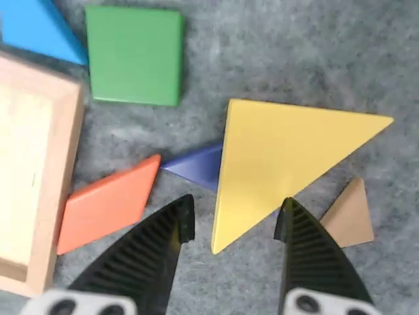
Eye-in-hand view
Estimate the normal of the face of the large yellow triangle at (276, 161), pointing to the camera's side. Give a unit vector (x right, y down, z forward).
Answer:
[0.02, 0.35, -0.94]
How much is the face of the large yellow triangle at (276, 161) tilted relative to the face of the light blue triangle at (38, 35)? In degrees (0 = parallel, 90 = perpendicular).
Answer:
7 degrees
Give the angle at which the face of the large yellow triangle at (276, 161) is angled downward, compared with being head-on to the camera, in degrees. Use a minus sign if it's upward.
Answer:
22
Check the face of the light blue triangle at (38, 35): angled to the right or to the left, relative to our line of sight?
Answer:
to the left
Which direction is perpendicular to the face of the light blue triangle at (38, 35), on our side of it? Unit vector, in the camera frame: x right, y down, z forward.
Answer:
[-0.11, 0.36, -0.93]
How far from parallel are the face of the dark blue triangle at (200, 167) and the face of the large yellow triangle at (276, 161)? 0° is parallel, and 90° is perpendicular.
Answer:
3 degrees
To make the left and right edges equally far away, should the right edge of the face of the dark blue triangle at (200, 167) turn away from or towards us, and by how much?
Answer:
turn it 3 degrees away from us
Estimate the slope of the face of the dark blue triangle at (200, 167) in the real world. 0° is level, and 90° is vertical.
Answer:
1 degree
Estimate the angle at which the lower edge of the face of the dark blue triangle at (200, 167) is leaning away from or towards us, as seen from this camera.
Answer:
25 degrees away from us
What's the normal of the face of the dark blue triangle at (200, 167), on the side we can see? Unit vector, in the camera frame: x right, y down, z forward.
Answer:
[-0.01, 0.39, -0.92]
